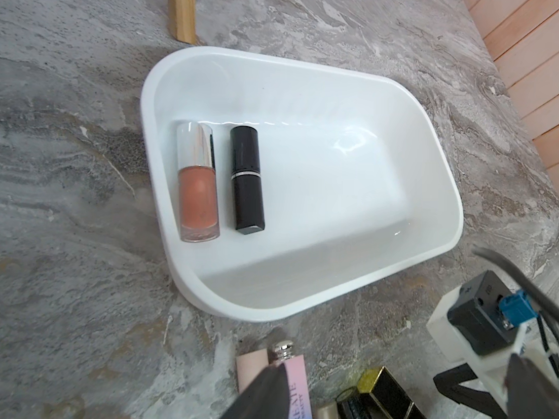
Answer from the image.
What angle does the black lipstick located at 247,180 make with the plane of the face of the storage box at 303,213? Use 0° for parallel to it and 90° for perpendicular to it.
1 deg
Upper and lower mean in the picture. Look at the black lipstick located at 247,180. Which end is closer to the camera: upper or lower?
the lower end
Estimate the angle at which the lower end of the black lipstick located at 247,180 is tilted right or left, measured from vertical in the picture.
right by 3 deg
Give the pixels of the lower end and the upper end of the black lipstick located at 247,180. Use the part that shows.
250,233 and 244,126
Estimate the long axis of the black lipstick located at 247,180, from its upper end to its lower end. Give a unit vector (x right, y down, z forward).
(0.10, 0.94, -0.32)
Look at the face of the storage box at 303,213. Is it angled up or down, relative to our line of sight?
up
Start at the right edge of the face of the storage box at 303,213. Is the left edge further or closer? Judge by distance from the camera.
closer
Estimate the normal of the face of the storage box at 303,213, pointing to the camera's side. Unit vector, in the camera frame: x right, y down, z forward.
(0.37, -0.34, -0.86)
